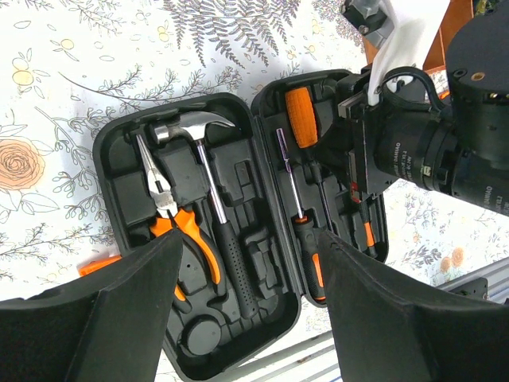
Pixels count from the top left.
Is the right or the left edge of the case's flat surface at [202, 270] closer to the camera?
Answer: the left edge
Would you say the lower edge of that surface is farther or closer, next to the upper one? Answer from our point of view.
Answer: farther
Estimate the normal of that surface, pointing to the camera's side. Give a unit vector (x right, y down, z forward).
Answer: x=0.49, y=0.08, z=-0.86
